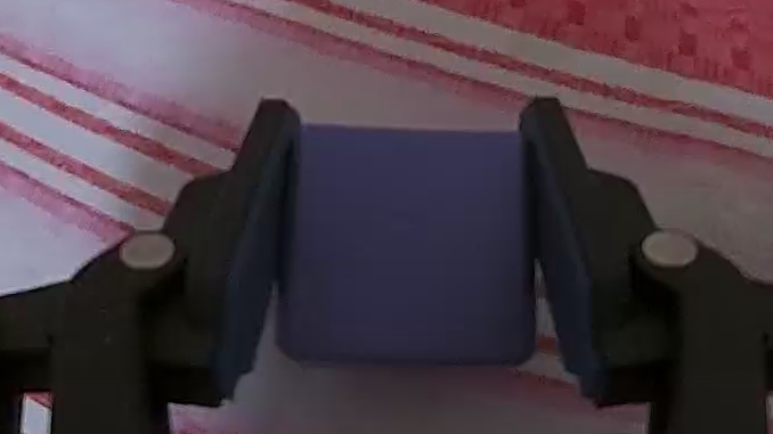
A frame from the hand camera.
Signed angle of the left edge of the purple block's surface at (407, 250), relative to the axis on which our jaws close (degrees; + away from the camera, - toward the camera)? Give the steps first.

Normal (right, down, forward): (-0.05, -0.22, -0.97)
Line between the fingertips: (1.00, 0.01, -0.01)
Result: 2

